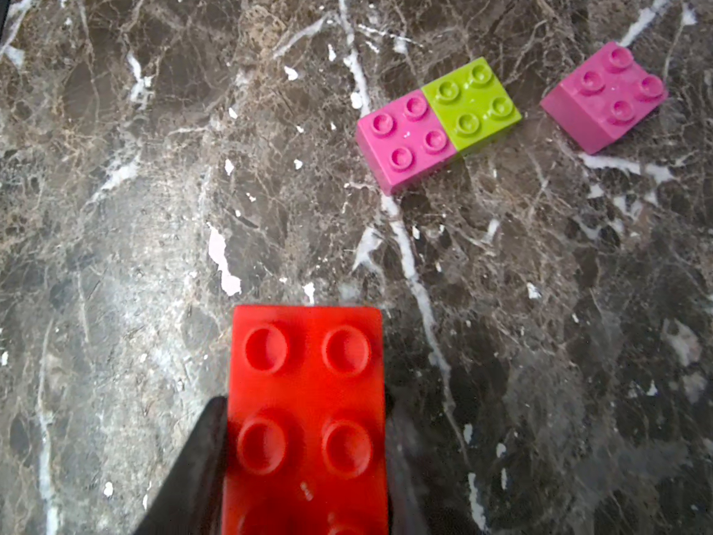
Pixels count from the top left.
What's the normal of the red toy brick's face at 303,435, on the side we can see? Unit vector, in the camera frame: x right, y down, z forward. x=0.11, y=-0.08, z=-0.99
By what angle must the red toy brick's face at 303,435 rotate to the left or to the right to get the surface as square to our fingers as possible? Turn it right by 2 degrees
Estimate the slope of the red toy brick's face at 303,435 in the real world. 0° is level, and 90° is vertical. 3 degrees
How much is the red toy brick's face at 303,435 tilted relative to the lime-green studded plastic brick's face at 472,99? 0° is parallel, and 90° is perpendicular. 4 degrees
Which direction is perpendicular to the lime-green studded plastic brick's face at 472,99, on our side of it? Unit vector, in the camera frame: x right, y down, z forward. x=0.04, y=-0.06, z=-1.00
